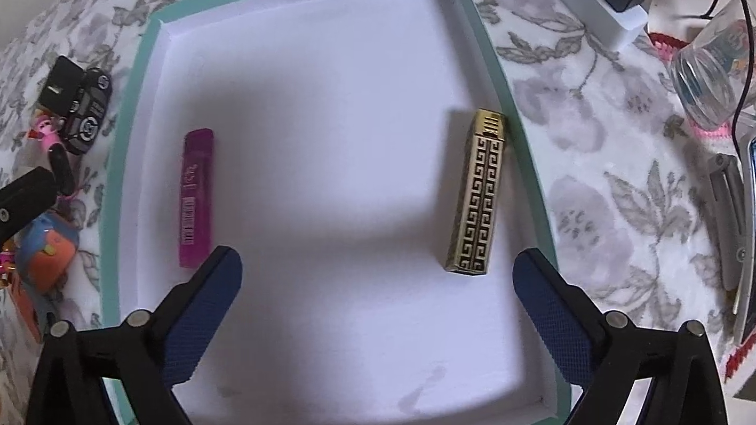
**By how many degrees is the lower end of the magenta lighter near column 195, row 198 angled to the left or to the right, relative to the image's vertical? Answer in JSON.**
{"direction": "left", "degrees": 2}

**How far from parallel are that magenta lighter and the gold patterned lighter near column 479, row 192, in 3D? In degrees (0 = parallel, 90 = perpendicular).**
22°.

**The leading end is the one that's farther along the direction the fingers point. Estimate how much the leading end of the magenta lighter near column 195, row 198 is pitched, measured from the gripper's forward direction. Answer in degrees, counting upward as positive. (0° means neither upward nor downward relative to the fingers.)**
53

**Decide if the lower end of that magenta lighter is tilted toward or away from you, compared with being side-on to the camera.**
Toward.

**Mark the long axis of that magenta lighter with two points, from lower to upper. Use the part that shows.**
column 196, row 268 and column 200, row 127

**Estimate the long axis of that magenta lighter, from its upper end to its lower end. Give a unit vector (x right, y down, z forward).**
x=0.14, y=0.97, z=-0.20

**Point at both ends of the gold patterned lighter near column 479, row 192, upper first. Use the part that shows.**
column 489, row 110 and column 465, row 274

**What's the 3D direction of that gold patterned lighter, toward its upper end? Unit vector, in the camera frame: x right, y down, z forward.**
x=0.24, y=-0.95, z=0.19

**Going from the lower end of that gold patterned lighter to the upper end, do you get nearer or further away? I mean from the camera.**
Further away.

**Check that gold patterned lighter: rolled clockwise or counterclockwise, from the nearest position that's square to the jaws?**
CW.

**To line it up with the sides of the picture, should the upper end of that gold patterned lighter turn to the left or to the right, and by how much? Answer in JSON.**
{"turn": "left", "degrees": 8}

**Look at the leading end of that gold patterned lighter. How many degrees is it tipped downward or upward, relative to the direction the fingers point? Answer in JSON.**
{"direction": "up", "degrees": 54}

